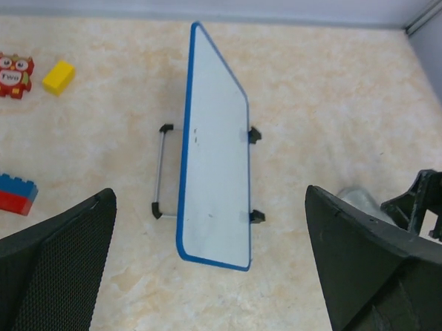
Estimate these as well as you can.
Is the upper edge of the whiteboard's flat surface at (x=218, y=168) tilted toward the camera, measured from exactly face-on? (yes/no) No.
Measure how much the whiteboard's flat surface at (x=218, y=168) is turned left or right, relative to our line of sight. Right by 68 deg.
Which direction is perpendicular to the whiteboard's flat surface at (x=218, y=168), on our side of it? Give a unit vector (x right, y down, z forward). [0.92, -0.13, -0.36]
